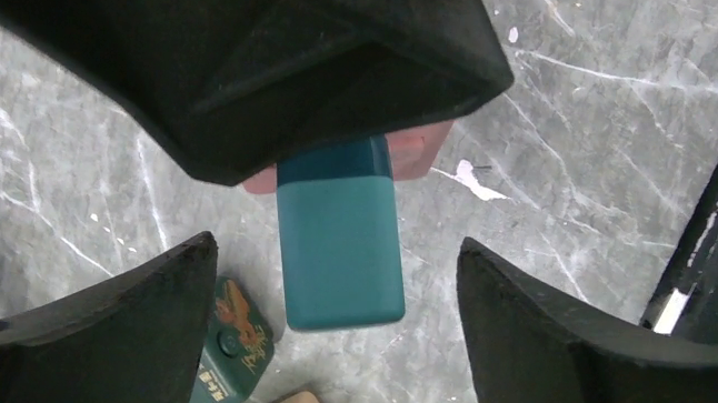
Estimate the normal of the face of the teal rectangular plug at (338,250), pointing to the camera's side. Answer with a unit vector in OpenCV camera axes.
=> (-0.06, -0.06, -1.00)
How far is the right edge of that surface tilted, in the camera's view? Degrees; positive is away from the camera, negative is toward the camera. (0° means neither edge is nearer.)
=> -6
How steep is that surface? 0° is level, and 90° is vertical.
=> 12 degrees.
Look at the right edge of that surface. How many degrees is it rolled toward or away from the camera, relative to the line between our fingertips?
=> Toward the camera by 4 degrees.
